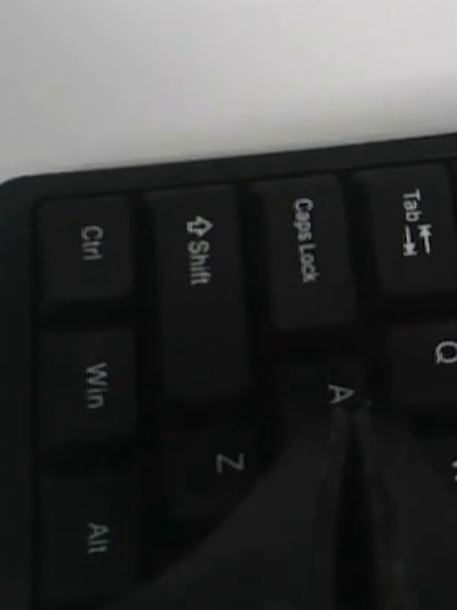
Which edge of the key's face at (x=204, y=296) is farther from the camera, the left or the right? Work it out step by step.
Normal (right, down, forward): x=-0.16, y=-0.27, z=-0.95
Result: left

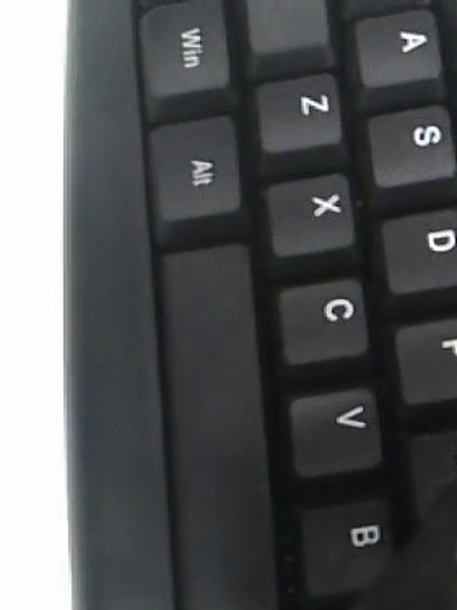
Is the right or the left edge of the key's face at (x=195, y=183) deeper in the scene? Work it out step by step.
Normal (right, down, forward): x=-0.43, y=-0.22, z=-0.87
Result: left

